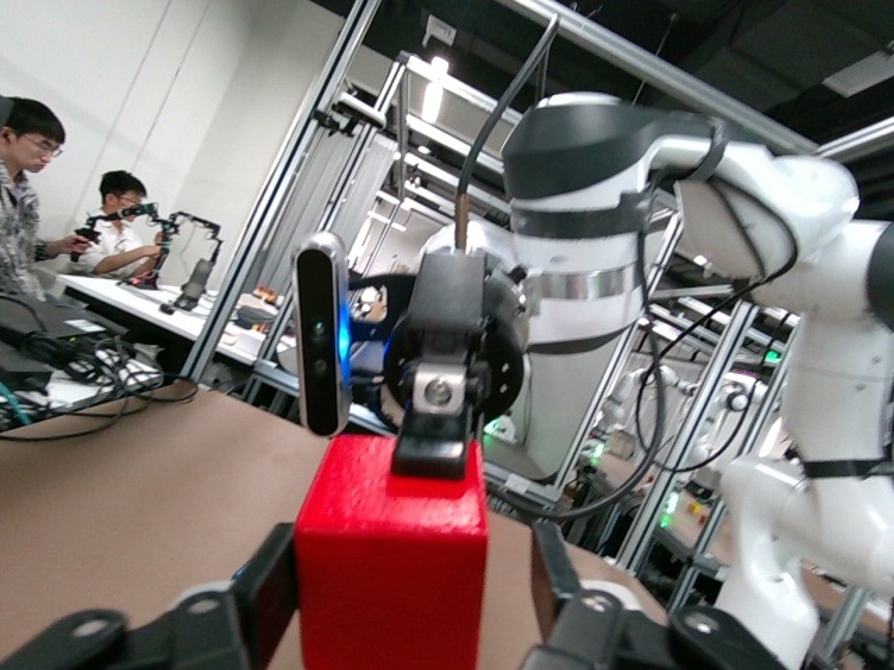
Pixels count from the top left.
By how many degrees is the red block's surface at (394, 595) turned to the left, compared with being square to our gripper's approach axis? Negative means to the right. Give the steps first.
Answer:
Normal (right, down, forward): [-0.01, 0.23, -0.97]
Fingers: [0.01, -0.08, 1.00]
Result: 0
